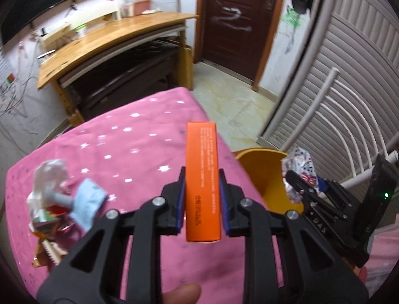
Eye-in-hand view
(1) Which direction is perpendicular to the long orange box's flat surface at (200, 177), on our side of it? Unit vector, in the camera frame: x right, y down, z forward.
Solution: (0.02, -0.37, -0.93)
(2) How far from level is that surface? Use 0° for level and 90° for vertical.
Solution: 8°
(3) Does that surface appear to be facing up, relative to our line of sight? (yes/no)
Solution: yes
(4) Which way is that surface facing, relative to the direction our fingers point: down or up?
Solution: up
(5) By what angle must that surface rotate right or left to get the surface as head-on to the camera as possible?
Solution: turn it 2° left
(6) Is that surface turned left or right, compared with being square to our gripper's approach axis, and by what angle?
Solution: 2° right
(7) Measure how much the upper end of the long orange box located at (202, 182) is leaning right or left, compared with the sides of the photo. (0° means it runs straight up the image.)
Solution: 2° left
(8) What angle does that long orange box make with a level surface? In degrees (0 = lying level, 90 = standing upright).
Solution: 8°
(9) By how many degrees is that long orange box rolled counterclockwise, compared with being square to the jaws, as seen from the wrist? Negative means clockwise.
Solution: 2
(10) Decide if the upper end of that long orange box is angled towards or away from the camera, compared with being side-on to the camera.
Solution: away
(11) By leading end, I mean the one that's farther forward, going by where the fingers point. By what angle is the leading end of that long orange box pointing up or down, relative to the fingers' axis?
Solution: 47° up
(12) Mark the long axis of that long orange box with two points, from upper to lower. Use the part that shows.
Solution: (200, 121) and (204, 241)
